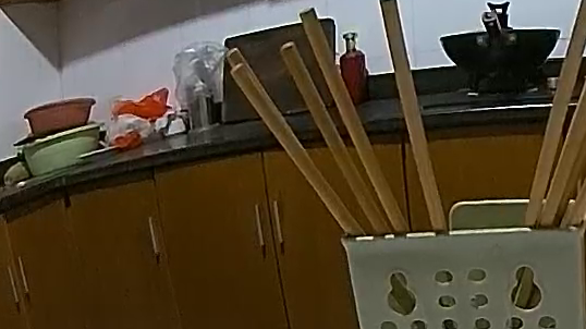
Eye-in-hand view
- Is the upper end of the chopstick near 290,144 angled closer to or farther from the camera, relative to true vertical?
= closer to the camera
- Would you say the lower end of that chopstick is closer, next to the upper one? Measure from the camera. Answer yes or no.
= no
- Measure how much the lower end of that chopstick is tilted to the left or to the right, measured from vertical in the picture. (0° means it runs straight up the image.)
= 35° to the right
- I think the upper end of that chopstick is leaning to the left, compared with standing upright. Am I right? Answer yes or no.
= yes
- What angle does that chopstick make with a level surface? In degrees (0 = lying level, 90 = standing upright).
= 60°
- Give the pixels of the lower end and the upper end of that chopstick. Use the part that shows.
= 356,235 and 228,51
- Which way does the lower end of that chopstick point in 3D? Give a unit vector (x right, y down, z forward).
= [0.58, 0.76, 0.29]
